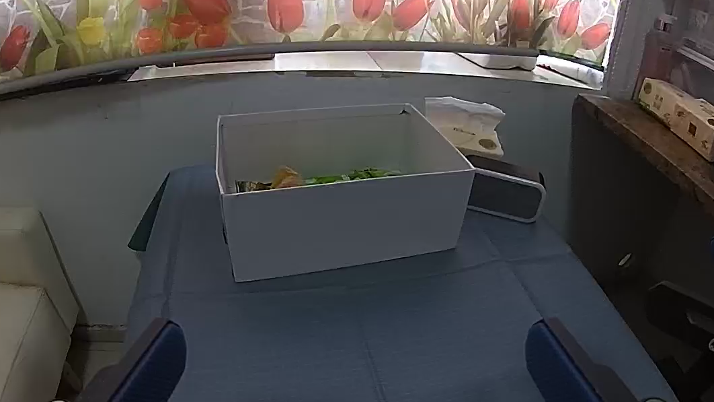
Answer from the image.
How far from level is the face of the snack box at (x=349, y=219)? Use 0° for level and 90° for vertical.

89 deg.

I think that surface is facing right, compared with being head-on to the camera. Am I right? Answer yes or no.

Yes.

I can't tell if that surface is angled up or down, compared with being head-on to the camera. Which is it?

Down.

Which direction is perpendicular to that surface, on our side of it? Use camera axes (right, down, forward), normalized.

x=0.30, y=0.55, z=-0.78

